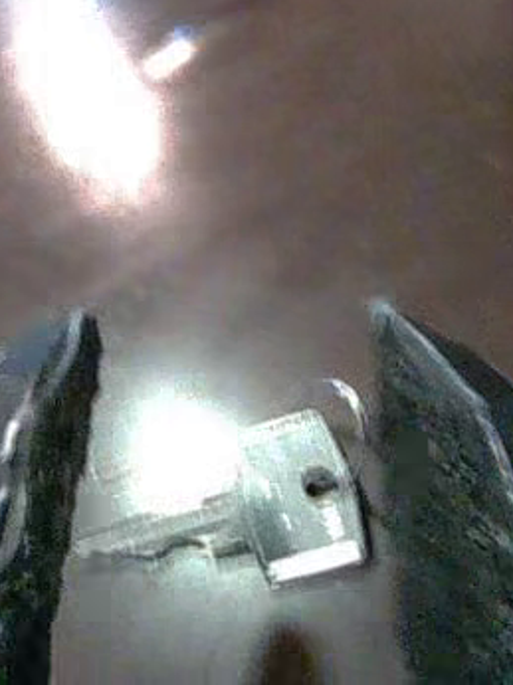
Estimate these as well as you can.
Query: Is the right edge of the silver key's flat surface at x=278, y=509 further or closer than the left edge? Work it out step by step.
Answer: Normal (right, down, forward): (-0.26, -0.56, -0.79)
Result: Closer.
